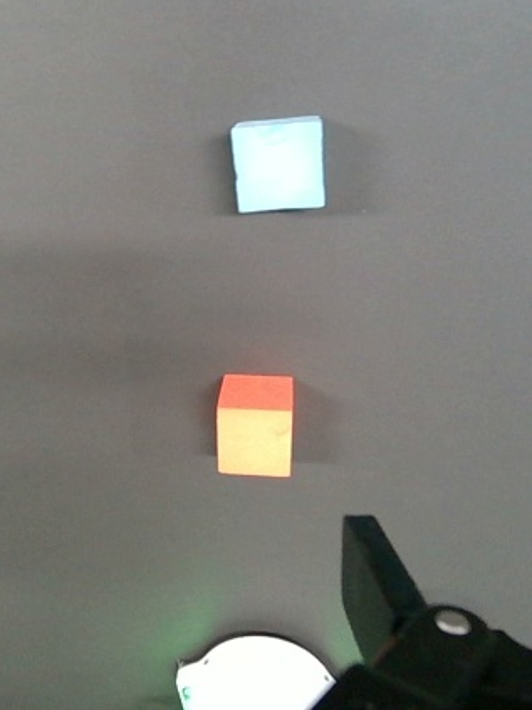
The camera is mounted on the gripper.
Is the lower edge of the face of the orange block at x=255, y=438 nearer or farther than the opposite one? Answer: Farther.
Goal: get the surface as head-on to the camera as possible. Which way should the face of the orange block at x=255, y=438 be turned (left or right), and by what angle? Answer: Turn it right by 4°.
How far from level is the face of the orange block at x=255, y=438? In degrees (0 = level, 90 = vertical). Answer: 0°.
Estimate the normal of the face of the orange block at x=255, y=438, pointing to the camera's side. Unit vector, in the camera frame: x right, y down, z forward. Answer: [-0.04, 0.40, -0.91]
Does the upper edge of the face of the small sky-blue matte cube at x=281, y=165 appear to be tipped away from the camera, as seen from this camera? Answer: No.
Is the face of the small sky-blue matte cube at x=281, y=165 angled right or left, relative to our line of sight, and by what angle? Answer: 0°.
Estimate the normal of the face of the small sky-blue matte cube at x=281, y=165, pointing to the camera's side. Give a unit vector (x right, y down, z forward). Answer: [-0.03, 0.42, -0.91]
